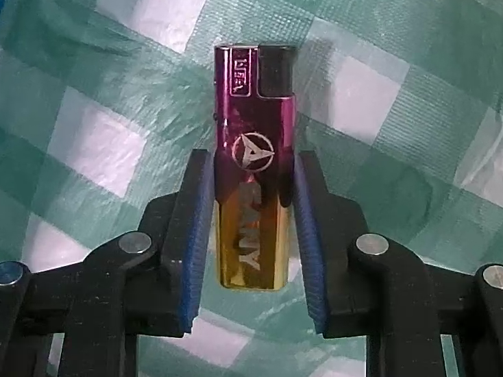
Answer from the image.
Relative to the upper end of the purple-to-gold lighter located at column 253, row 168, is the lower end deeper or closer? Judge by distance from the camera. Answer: Deeper
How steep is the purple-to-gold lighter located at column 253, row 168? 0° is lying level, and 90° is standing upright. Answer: 3 degrees
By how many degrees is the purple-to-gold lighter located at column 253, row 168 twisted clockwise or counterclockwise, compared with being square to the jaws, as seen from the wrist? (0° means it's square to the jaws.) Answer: 0 degrees
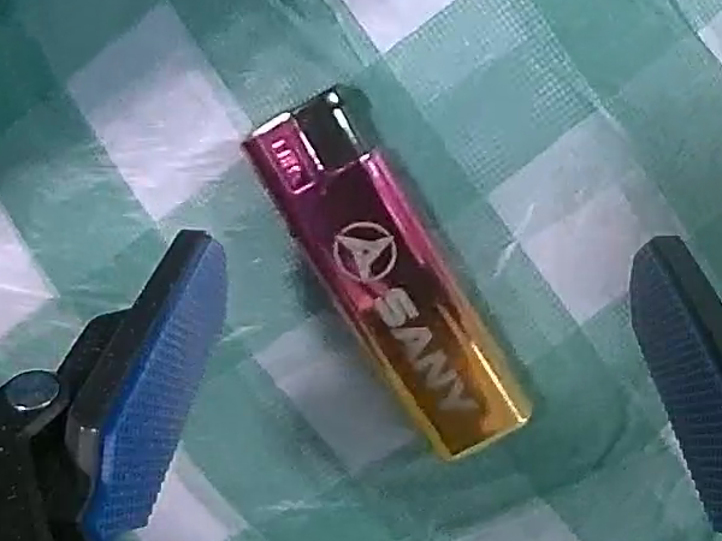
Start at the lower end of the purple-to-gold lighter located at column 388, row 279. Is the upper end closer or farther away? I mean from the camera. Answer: Closer
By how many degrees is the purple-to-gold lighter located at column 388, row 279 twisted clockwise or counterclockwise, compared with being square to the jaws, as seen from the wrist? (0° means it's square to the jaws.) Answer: 31 degrees counterclockwise
